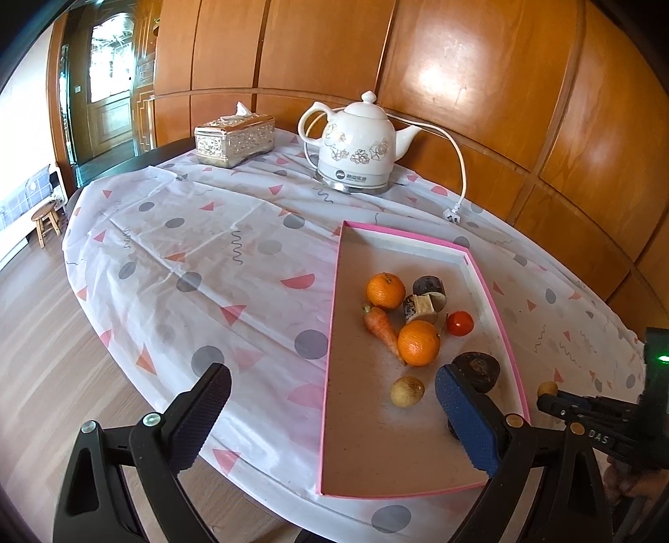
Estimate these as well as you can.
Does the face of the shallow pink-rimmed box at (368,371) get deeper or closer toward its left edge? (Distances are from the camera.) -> closer
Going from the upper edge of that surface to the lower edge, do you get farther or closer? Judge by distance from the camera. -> closer
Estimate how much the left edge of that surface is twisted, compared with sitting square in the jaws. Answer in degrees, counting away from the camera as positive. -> -8
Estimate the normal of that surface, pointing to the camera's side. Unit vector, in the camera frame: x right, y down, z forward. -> [0.16, -0.73, -0.67]
